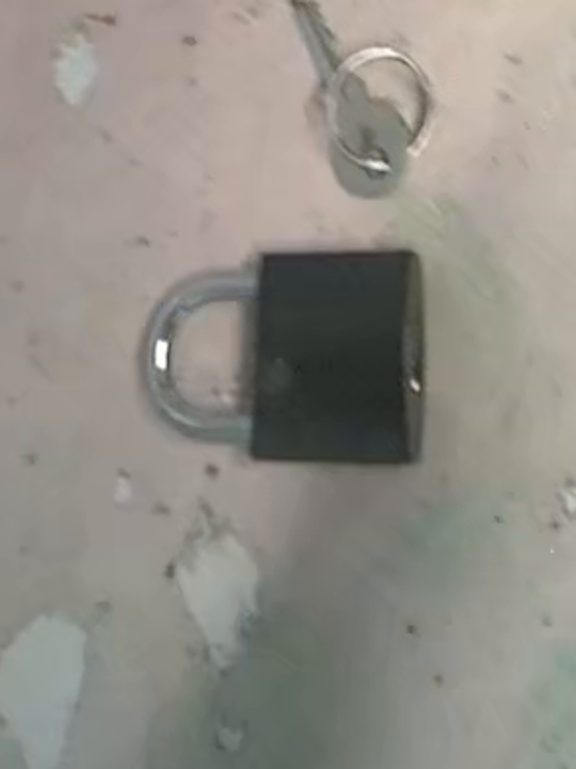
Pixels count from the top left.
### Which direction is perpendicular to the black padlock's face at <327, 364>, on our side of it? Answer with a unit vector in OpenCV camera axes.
x=-0.30, y=-0.03, z=-0.95

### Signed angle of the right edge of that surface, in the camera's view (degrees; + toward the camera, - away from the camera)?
16

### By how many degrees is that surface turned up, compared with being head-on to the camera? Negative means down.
2

